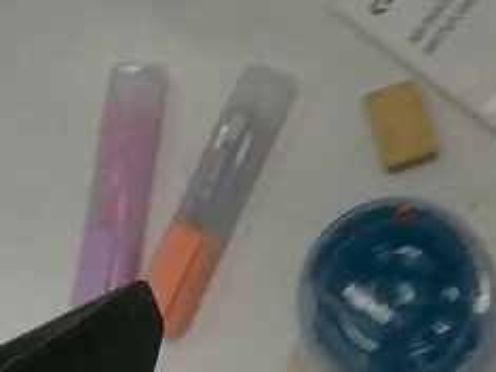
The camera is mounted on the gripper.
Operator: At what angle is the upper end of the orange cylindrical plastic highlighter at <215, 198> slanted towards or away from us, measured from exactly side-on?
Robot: Away by 8 degrees.
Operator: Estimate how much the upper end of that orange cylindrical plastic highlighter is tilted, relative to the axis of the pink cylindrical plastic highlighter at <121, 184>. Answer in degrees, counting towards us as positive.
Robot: 3
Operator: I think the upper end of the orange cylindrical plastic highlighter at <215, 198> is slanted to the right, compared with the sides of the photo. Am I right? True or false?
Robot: True.
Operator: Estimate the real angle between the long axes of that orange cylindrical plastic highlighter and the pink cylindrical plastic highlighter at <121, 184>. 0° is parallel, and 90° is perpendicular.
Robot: 18 degrees.
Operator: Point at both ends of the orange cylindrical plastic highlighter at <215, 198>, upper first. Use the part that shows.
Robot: <276, 70> and <152, 329>
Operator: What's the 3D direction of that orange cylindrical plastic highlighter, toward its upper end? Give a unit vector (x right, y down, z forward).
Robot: (0.42, -0.89, 0.16)
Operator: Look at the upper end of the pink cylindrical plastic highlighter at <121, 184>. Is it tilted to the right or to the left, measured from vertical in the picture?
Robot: Right.
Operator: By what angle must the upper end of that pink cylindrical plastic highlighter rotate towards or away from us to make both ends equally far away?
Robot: Turn it towards us by 11 degrees.
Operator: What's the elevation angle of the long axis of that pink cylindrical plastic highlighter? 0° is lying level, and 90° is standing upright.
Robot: 2 degrees.
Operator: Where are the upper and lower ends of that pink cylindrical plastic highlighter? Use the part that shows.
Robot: <141, 63> and <102, 307>
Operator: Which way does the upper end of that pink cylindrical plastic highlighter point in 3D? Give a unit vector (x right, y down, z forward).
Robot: (0.12, -0.97, 0.21)
